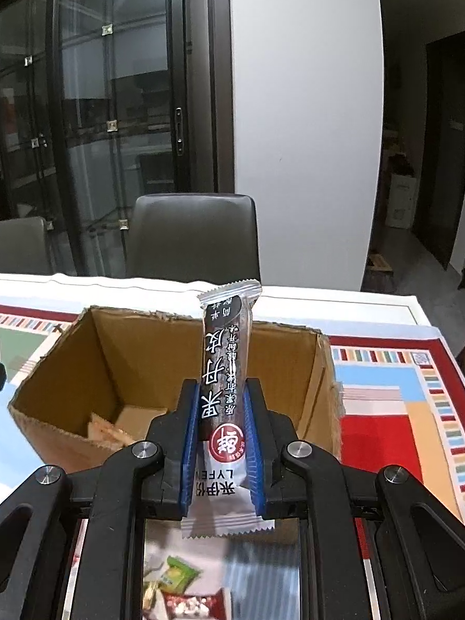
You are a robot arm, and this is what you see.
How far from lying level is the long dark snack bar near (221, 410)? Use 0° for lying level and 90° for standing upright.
16 deg.

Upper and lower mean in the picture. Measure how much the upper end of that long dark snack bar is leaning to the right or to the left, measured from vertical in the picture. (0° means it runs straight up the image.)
2 deg to the right.

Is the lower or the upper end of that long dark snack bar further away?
The upper end.

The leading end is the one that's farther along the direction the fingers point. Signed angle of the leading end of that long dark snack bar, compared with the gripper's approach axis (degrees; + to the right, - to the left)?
2

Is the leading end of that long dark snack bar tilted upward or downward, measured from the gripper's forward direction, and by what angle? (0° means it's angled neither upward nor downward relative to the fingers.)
33 deg upward.

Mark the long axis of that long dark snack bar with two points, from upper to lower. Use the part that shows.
(226, 280) and (216, 538)

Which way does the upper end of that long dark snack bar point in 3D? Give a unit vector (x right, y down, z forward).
[0.01, -0.76, 0.65]

